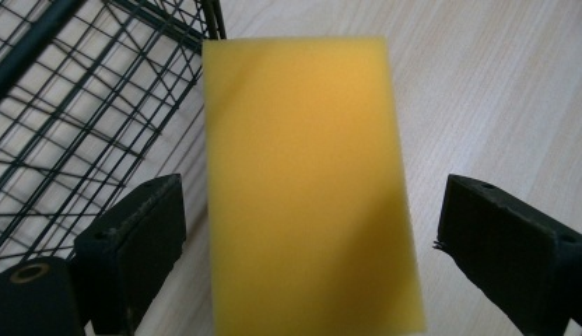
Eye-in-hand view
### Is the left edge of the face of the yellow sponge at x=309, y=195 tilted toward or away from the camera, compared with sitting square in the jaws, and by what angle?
Toward by 5 degrees.

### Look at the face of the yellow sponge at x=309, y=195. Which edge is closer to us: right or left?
Left.

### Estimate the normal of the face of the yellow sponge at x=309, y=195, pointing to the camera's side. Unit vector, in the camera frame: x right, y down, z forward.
[0.10, -0.17, -0.98]

